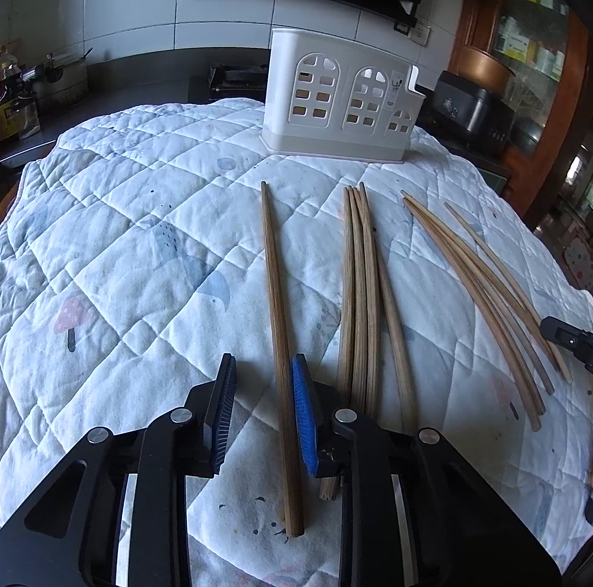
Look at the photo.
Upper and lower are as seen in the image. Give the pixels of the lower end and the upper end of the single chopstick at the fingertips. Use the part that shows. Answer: (295, 537) and (264, 181)
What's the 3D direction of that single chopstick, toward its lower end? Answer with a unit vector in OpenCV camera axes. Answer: [0.12, 0.79, -0.60]
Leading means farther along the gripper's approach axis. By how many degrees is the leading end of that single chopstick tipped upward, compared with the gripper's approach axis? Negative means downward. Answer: 37
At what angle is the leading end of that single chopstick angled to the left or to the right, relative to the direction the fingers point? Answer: left by 3°
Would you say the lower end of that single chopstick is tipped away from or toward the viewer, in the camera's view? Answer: toward
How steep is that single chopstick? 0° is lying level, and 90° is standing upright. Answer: 0°
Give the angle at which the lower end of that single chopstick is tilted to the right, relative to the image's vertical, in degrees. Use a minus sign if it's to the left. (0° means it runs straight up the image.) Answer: 5
